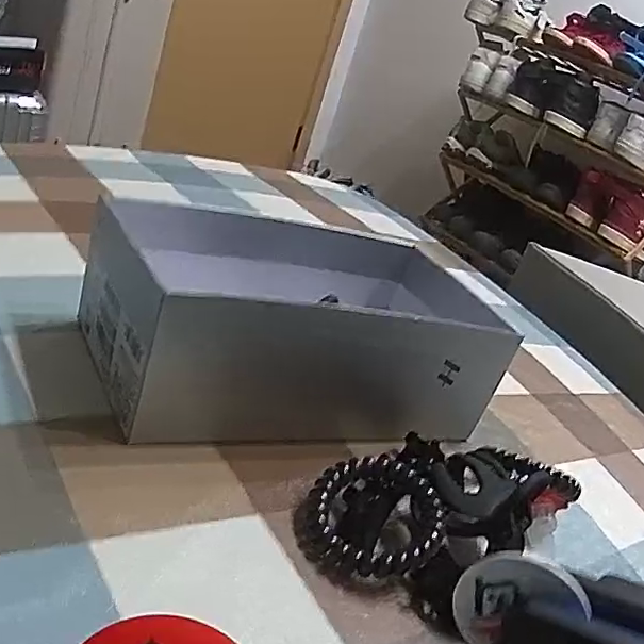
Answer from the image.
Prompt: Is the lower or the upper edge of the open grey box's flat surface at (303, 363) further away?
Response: The lower edge

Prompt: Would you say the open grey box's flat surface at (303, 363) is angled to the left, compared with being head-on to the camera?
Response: No

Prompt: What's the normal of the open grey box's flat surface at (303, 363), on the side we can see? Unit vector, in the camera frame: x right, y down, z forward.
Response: (0.46, 0.50, -0.73)

